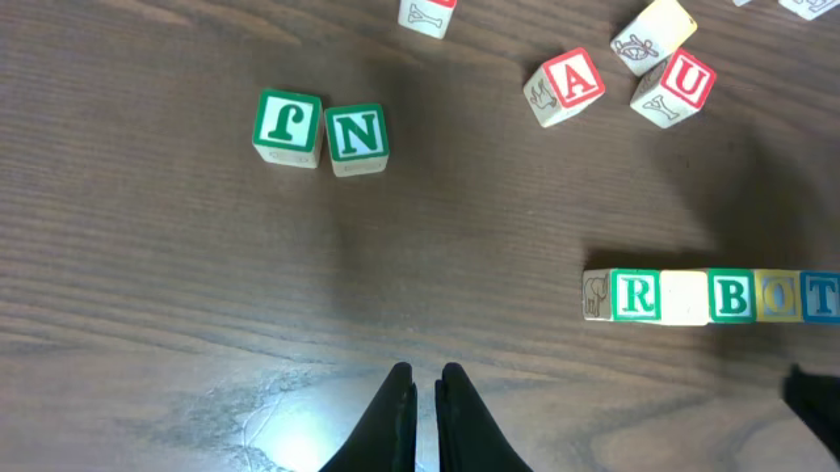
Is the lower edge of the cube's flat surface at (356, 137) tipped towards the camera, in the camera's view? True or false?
True
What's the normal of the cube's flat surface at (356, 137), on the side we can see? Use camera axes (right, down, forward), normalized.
[0.14, -0.10, -0.99]
